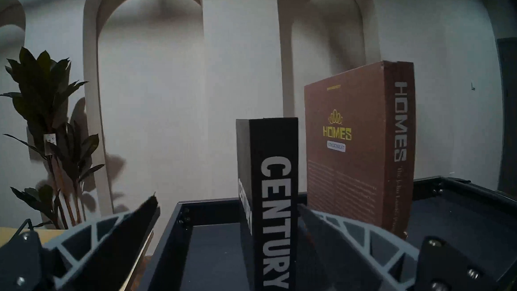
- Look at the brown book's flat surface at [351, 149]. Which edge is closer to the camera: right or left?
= Right
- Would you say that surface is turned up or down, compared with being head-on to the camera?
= Down
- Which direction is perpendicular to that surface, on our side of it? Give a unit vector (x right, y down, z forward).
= [-0.97, 0.10, -0.23]
